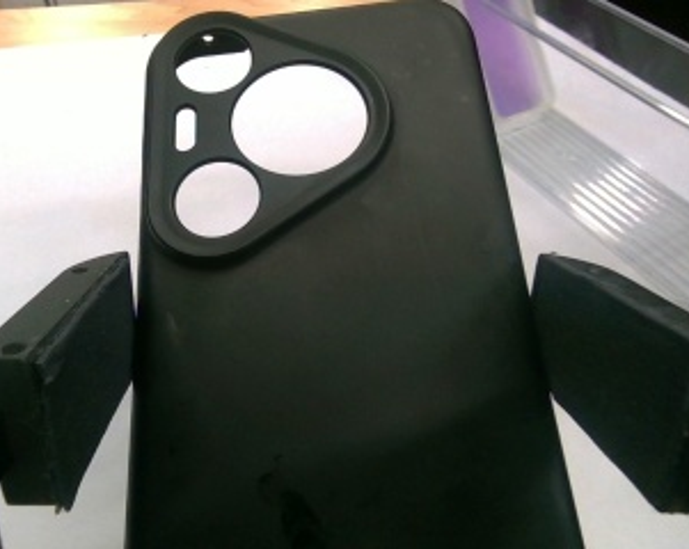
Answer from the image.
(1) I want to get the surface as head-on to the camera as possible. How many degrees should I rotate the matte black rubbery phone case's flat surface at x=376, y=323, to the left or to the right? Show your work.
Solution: Normal (right, down, forward): x=0.10, y=-0.35, z=-0.93
Result: turn it 9 degrees to the left
